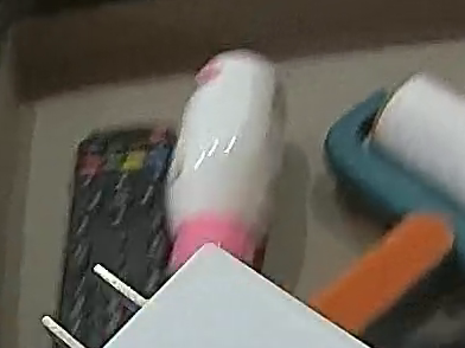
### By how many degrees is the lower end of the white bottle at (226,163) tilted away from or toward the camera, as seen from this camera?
toward by 36 degrees

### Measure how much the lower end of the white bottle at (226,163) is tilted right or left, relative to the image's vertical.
left by 6 degrees

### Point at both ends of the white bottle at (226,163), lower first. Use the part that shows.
(214,275) and (239,50)

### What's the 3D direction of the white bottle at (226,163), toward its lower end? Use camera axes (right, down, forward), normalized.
(-0.09, 0.82, -0.56)

